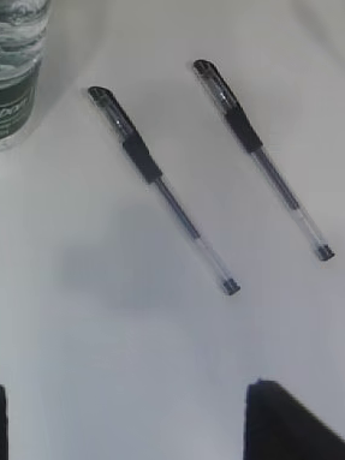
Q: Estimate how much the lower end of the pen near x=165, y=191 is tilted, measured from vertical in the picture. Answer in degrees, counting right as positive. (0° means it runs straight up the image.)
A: 34
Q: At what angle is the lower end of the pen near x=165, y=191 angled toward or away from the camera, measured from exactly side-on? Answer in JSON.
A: {"direction": "toward", "degrees": 6}
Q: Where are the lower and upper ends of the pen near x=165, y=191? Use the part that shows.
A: x=234, y=293 and x=94, y=85
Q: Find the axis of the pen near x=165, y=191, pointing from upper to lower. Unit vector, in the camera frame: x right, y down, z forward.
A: [0.56, 0.83, -0.04]
